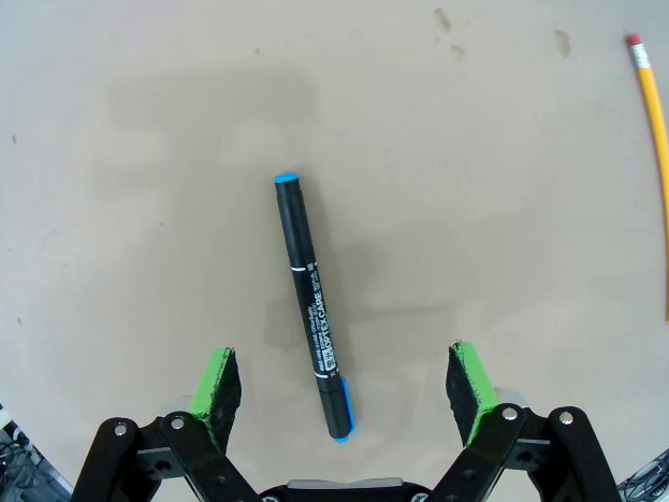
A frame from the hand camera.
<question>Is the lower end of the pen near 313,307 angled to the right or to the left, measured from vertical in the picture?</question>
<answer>right</answer>
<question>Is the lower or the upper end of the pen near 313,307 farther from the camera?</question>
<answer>lower</answer>
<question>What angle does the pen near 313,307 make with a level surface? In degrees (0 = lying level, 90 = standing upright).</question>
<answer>0°</answer>
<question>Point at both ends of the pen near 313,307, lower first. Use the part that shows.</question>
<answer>343,439 and 284,174</answer>
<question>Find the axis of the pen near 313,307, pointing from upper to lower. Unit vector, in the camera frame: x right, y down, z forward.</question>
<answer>(0.17, 0.92, 0.35)</answer>
